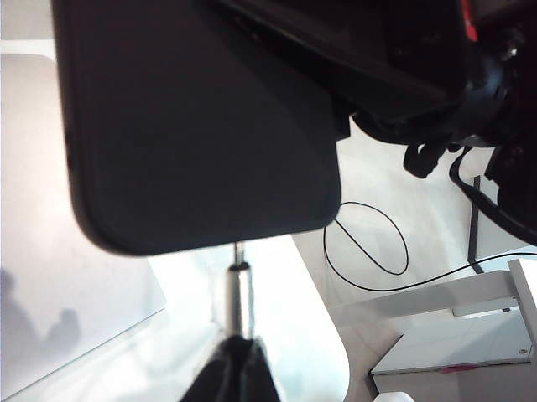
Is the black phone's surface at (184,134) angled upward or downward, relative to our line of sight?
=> Upward.
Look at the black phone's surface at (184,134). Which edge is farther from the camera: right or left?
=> The right edge.
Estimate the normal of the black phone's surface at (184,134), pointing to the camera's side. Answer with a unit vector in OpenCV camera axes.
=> x=0.64, y=-0.11, z=-0.76
